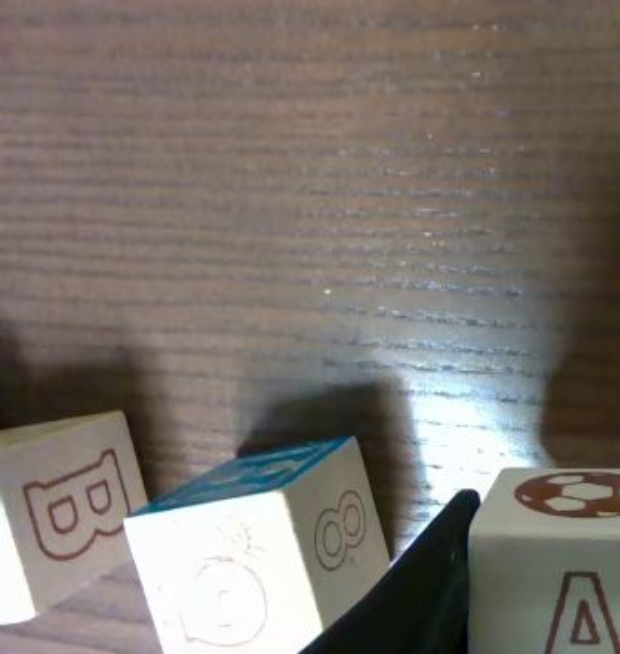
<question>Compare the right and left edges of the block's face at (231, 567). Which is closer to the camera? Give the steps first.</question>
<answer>Normal (right, down, forward): x=-0.46, y=0.13, z=-0.88
Result: the right edge</answer>
